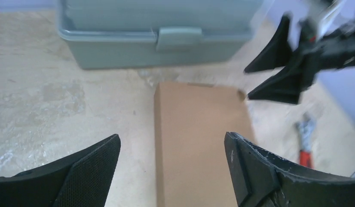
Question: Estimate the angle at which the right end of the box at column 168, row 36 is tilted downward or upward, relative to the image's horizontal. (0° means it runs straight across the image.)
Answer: 3° upward

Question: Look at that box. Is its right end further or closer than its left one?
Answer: Further

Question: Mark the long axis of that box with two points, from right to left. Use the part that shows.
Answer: column 269, row 31 and column 60, row 42

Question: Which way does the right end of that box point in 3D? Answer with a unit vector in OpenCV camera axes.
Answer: (0.94, -0.17, 0.28)

